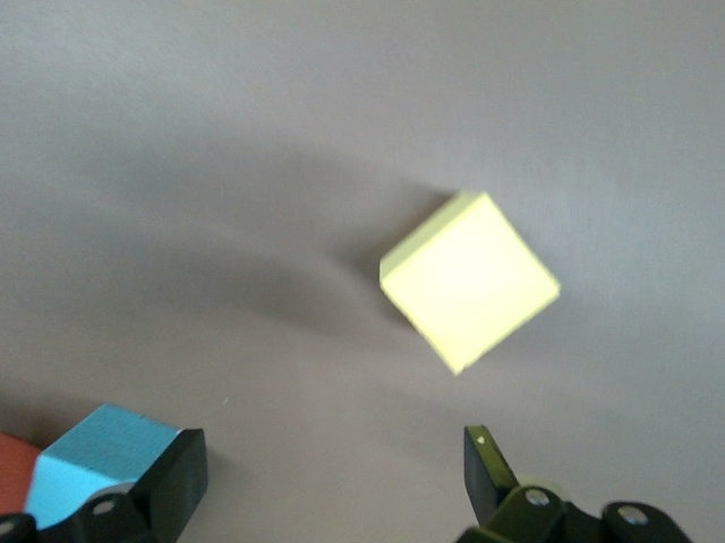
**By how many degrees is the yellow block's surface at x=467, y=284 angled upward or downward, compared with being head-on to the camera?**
11 degrees downward

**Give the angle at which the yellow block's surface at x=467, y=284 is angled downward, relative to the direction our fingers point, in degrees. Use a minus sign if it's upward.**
3

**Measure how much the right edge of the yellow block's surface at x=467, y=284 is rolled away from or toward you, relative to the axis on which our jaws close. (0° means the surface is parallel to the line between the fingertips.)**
1 degree toward me

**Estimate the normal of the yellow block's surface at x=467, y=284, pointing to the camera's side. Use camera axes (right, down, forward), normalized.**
(-0.02, 0.17, -0.99)

